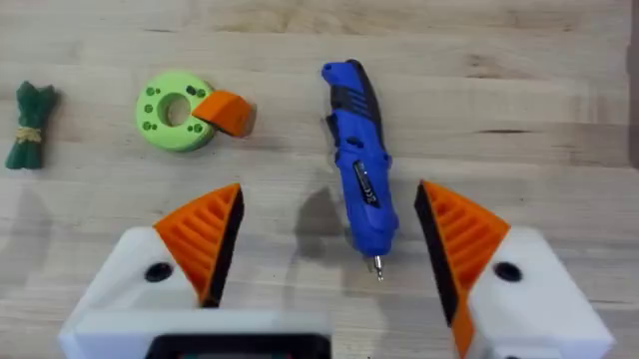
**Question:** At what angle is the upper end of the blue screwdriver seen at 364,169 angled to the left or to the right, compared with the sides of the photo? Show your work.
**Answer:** Ends: upper 347,59; lower 380,279
Result: 9° left

